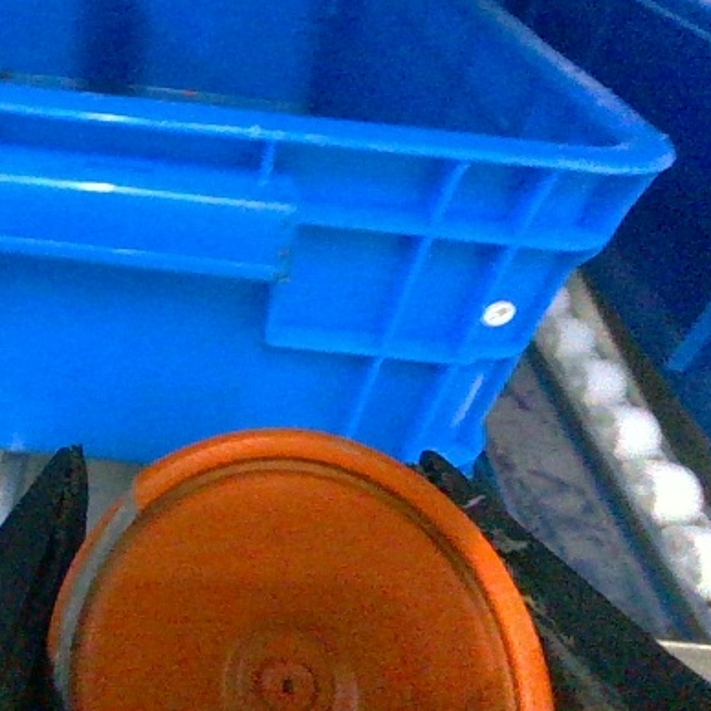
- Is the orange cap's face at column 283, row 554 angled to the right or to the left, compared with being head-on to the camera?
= Right.
